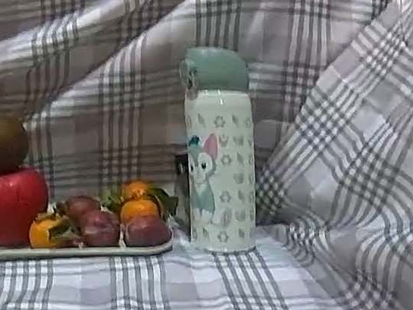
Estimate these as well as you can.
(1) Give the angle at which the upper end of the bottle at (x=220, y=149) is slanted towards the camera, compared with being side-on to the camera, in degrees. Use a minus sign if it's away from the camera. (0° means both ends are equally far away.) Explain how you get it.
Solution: Ends: upper (x=214, y=47); lower (x=222, y=252)
Axis, lower to upper (right, down, forward): (-0.01, -1.00, -0.03)
Result: 1
